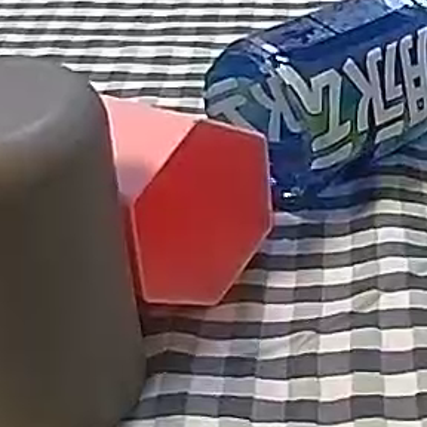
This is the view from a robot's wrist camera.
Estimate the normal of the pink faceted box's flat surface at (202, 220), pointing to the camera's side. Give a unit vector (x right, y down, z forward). [0.68, 0.28, -0.67]
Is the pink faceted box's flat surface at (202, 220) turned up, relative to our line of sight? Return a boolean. false
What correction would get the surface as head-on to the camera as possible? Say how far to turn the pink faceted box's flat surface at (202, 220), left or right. turn it left by 45°
